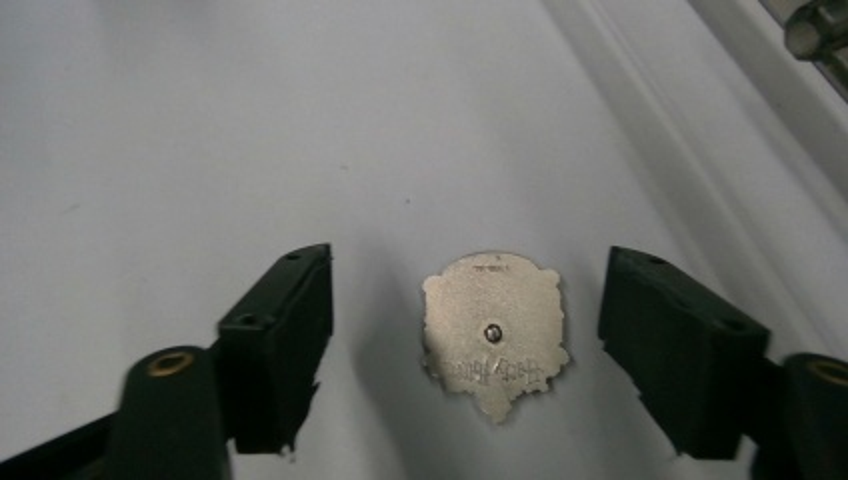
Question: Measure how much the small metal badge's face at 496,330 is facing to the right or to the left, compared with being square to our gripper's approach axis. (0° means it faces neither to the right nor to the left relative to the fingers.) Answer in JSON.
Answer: {"direction": "left", "degrees": 13}

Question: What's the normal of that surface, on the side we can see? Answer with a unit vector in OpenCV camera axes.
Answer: [-0.18, -0.32, -0.93]

